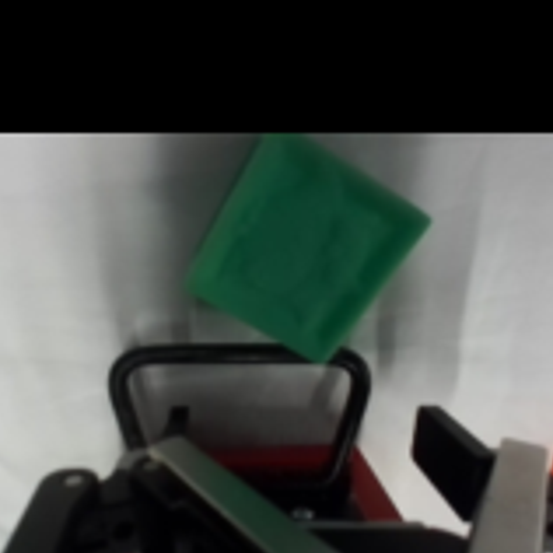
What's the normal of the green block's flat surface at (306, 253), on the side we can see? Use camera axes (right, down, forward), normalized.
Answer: [0.06, 0.19, -0.98]
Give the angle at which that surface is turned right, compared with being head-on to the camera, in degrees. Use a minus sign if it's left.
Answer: 7
